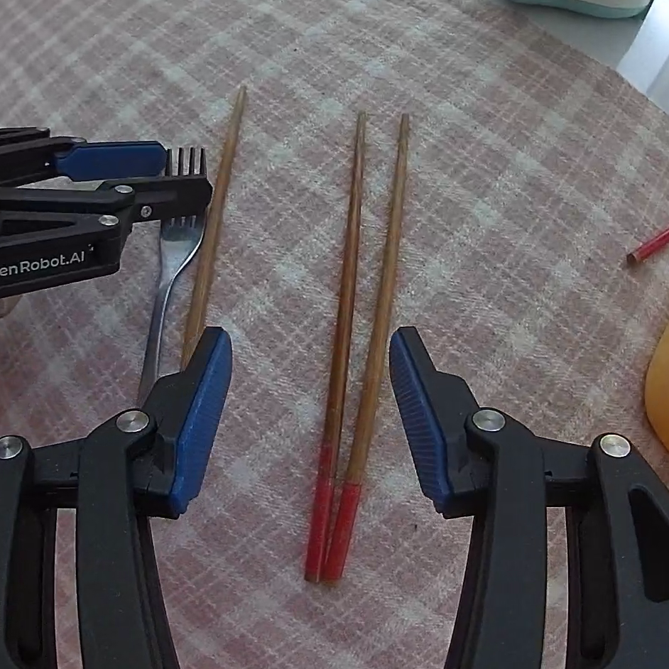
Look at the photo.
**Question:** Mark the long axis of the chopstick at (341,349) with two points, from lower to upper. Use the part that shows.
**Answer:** (311,582) and (362,111)

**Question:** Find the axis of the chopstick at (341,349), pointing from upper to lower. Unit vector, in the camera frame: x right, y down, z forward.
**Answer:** (-0.10, 0.98, -0.17)

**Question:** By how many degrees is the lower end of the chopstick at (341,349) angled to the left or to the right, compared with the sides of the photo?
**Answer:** To the left by 6°

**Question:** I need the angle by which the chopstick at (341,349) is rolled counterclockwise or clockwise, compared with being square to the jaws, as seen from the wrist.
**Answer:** Clockwise by 9°

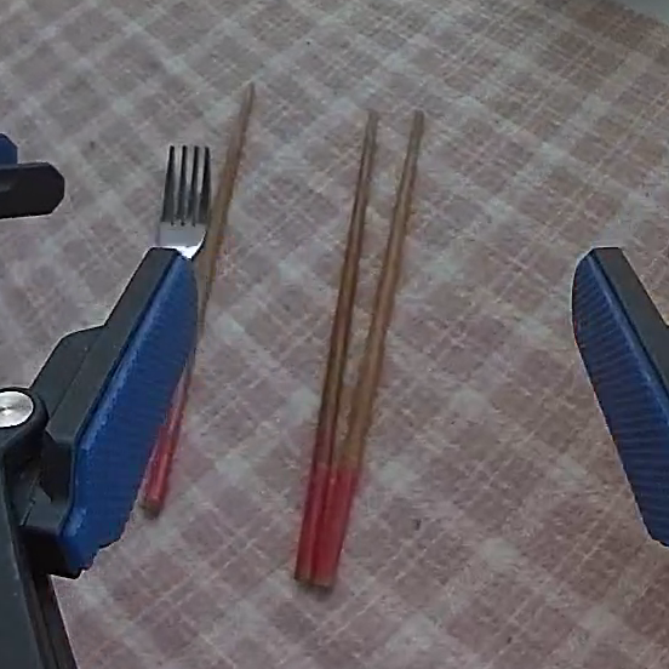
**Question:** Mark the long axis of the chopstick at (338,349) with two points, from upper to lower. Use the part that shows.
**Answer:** (373,112) and (303,582)

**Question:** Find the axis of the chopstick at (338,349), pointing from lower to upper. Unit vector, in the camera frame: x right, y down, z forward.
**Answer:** (0.14, -0.92, 0.37)

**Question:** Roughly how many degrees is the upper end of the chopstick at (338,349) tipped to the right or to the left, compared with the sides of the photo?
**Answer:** To the right by 9°

